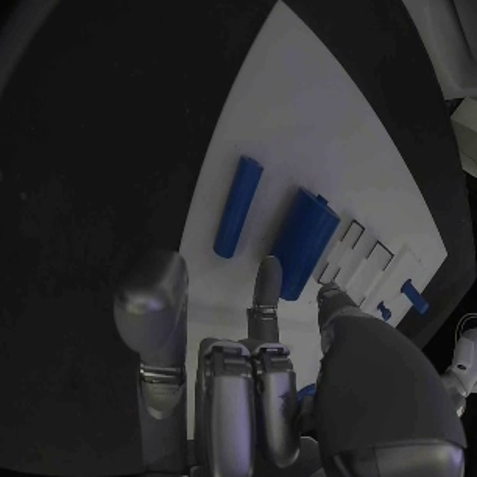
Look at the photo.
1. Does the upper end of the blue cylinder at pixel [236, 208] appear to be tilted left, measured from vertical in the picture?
nope
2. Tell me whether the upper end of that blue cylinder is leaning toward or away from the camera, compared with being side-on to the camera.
toward
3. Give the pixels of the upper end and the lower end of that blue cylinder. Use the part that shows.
[253, 159] and [221, 256]
